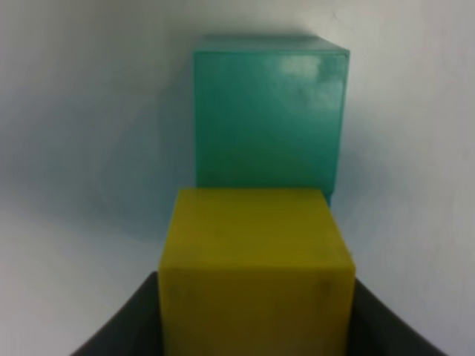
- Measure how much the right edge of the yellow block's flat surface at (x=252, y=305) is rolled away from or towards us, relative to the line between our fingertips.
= 3° away
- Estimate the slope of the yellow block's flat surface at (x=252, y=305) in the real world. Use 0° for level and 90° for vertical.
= 5°
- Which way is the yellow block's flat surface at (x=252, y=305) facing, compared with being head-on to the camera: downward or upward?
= down
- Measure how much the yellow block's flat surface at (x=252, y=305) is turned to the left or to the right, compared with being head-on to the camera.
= 6° right
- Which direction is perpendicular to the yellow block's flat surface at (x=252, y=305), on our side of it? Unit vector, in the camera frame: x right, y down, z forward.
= (0.05, 0.32, -0.95)
